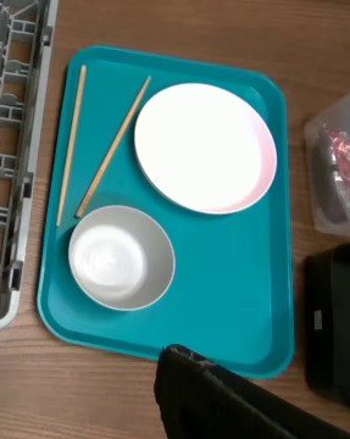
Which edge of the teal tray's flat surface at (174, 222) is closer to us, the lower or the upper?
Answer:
lower
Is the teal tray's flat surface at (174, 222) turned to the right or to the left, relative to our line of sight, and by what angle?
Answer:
29° right
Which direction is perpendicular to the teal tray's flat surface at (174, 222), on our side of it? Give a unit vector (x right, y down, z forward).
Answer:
x=0.47, y=-0.26, z=-0.84
